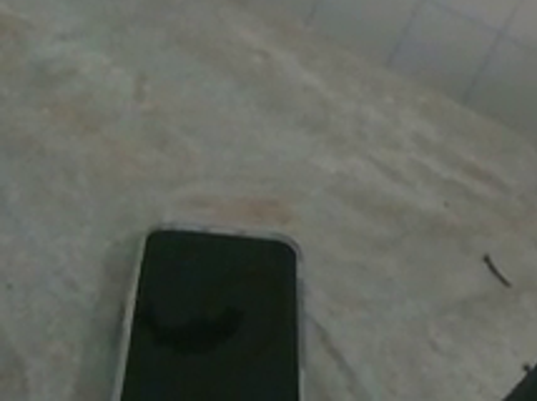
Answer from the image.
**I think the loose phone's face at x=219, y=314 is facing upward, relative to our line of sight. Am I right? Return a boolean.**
True

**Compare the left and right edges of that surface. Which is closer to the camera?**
Left.

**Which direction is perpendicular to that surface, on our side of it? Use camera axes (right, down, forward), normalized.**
(0.29, -0.74, -0.60)

